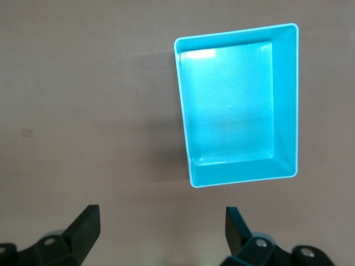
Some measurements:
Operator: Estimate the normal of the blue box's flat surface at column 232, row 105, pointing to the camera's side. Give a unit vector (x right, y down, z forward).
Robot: (-0.02, 0.24, -0.97)
